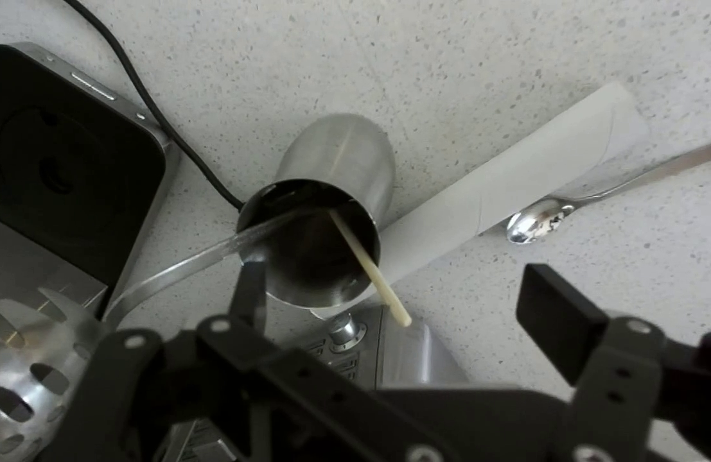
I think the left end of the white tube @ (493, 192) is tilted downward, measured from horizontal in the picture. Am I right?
yes

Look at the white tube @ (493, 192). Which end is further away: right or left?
left

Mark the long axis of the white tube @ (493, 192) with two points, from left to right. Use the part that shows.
(376, 263) and (638, 104)

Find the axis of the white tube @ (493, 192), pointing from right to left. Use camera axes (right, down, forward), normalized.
x=-0.76, y=0.52, z=0.40

